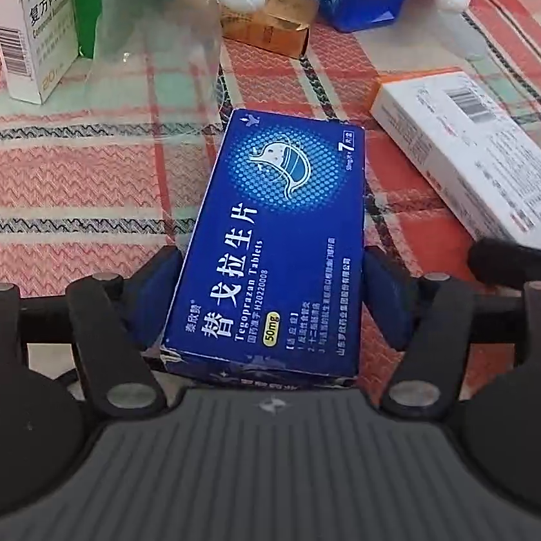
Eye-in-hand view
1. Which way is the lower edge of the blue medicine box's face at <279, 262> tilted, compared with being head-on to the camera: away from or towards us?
Towards
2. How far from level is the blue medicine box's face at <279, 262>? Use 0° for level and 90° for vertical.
7 degrees
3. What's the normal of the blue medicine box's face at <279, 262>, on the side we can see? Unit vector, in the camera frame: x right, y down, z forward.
[0.07, -0.51, -0.86]
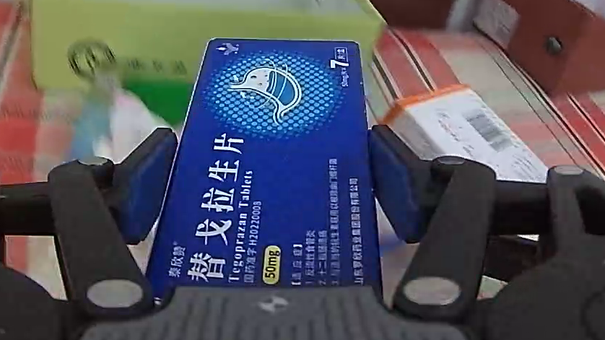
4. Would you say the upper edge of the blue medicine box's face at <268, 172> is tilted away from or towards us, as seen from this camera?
Away
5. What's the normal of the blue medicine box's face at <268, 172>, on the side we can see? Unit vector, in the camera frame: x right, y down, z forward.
[0.02, -0.65, -0.76]
